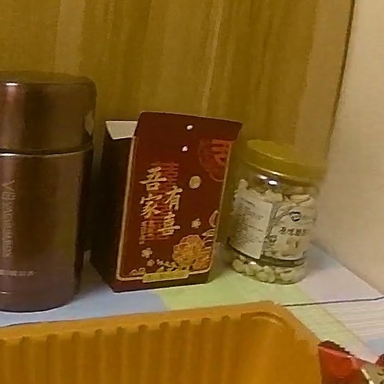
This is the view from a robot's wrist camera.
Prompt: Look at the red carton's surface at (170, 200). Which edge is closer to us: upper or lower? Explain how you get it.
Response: Normal (right, down, forward): x=0.51, y=0.32, z=-0.80
Result: the upper edge

